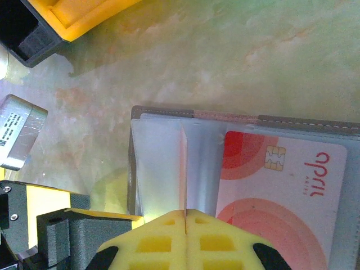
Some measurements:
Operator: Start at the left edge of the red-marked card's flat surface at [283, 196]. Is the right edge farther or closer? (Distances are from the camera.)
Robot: closer
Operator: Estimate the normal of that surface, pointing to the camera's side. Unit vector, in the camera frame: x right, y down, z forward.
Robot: x=-0.62, y=0.00, z=-0.79
